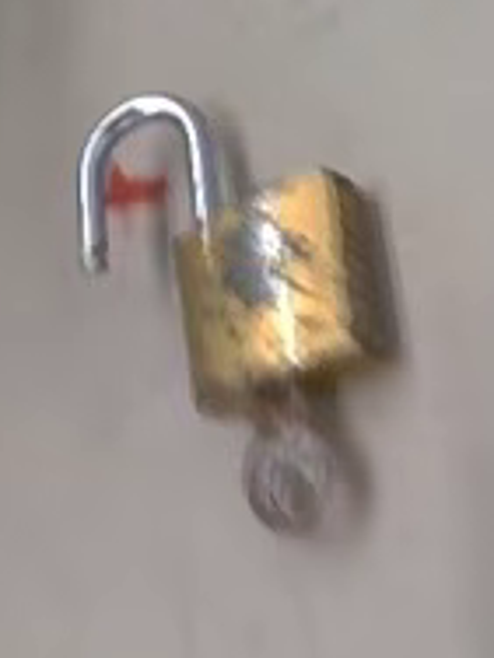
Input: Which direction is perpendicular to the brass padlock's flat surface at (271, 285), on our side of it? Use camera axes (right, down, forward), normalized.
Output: [-0.61, -0.24, -0.76]
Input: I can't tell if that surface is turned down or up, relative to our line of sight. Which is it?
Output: up
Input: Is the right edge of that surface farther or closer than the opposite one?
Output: closer
